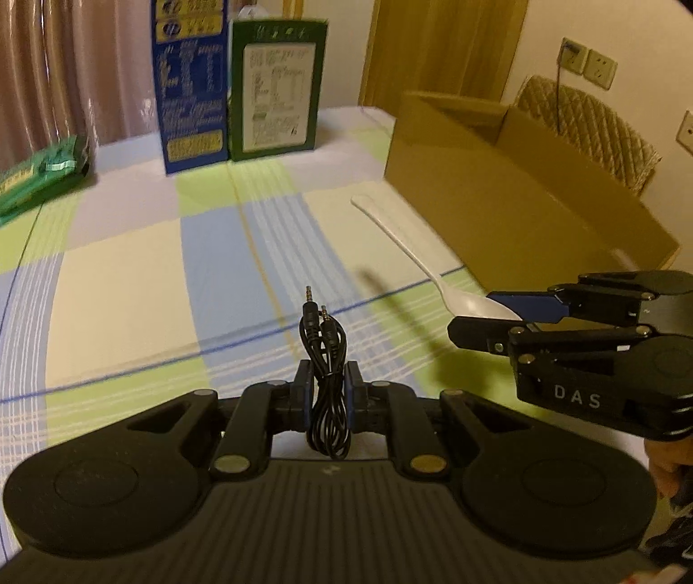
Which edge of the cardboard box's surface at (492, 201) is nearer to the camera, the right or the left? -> right
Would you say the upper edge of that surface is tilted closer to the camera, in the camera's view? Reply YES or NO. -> YES
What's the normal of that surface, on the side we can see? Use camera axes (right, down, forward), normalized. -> [-0.90, 0.26, -0.34]
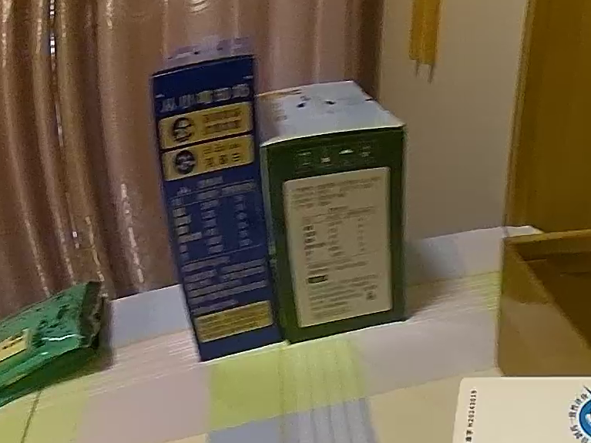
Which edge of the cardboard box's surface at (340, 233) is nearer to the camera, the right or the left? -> left
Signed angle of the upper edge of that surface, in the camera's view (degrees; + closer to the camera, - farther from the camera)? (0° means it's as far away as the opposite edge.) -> 23
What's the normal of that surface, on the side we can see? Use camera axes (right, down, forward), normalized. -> [0.10, 0.36, -0.93]
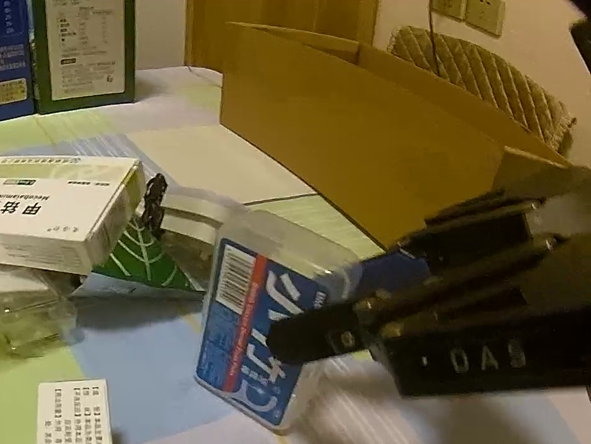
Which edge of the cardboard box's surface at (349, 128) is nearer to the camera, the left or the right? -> right
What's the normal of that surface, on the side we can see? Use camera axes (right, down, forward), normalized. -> [-0.79, 0.15, -0.60]
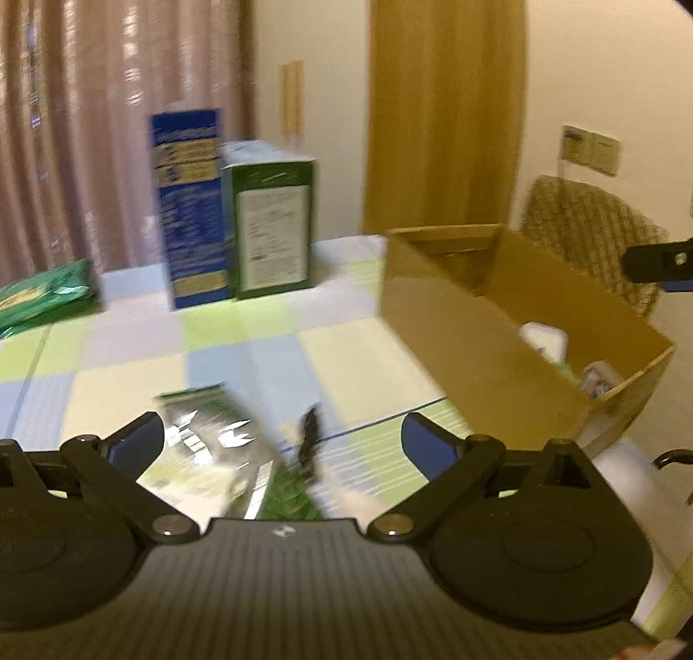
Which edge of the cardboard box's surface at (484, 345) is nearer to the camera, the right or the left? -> right
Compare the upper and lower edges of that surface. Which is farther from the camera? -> lower
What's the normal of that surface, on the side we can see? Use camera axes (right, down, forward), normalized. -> [-0.92, 0.19, -0.35]
